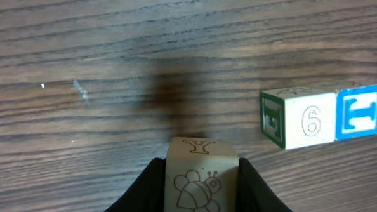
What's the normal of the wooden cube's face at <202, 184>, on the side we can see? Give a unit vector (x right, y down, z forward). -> (0.02, 0.02, -1.00)
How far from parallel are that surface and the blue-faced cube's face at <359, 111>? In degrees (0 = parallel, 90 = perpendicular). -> 11 degrees
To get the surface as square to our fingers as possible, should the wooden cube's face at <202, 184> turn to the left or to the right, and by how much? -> turn it 3 degrees to the left
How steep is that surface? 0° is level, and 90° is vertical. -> 12 degrees
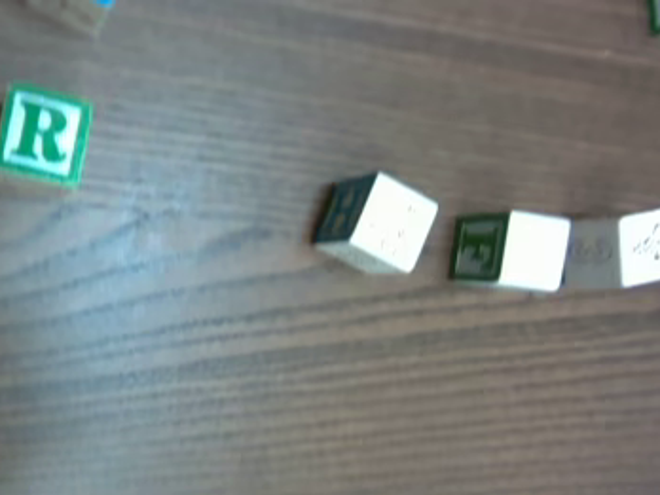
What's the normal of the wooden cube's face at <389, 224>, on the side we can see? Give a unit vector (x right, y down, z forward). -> (0.51, 0.00, -0.86)
